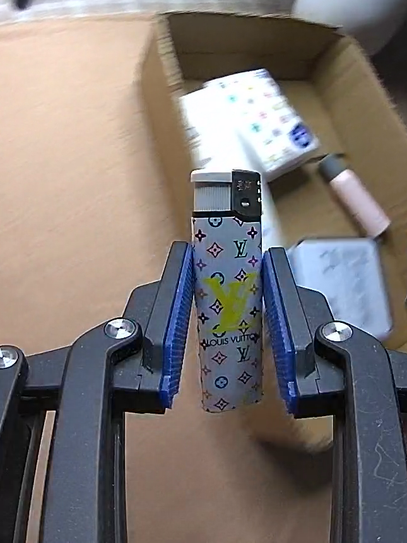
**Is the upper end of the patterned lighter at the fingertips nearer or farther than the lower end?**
nearer

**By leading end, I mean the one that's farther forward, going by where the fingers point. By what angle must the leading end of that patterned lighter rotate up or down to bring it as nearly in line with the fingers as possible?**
turn it down by 69 degrees

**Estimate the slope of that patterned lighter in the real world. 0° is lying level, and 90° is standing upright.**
24 degrees

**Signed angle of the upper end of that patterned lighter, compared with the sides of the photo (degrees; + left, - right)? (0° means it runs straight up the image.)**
2

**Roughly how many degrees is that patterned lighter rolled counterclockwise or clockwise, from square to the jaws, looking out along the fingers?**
counterclockwise by 3 degrees

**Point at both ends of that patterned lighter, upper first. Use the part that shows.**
(225, 169) and (235, 413)

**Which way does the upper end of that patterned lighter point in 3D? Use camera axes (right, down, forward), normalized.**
[-0.04, -0.98, -0.21]

